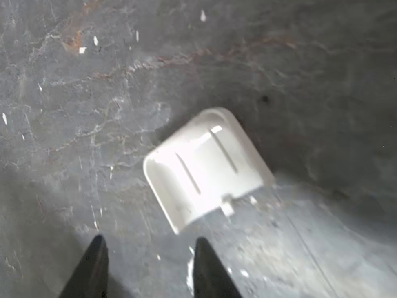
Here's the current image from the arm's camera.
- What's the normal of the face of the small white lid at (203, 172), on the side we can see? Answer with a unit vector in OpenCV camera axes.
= x=-0.36, y=0.47, z=-0.81
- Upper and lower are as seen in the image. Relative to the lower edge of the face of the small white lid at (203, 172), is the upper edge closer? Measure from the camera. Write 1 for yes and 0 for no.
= 1
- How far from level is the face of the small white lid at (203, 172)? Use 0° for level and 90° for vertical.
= 13 degrees
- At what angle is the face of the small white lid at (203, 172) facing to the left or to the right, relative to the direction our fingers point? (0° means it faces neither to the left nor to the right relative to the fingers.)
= to the left by 31 degrees
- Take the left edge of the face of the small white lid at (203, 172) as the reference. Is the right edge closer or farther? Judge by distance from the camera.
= closer
